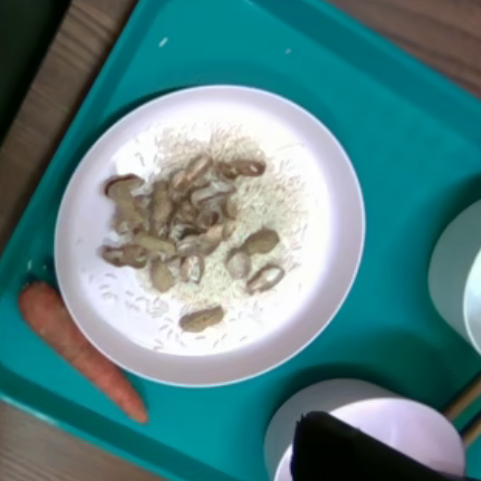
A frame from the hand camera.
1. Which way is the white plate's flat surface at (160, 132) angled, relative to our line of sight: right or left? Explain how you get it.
Normal (right, down, forward): (0.32, 0.25, -0.91)
Result: Right
